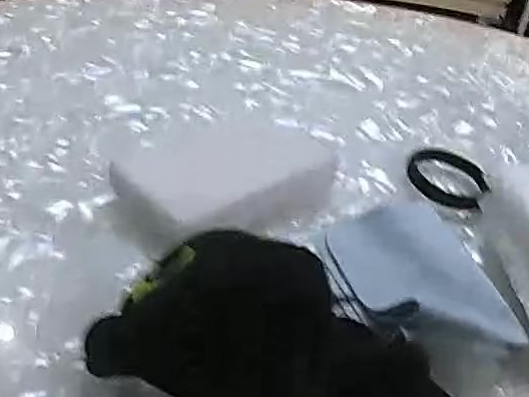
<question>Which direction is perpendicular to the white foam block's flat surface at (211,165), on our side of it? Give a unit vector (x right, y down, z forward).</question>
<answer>[0.14, -0.76, -0.63]</answer>
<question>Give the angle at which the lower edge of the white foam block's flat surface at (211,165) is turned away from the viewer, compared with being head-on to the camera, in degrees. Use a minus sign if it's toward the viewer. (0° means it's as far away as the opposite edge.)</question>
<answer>-53</answer>
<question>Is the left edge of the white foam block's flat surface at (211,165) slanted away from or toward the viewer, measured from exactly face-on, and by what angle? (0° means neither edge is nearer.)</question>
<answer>toward the viewer by 7 degrees</answer>
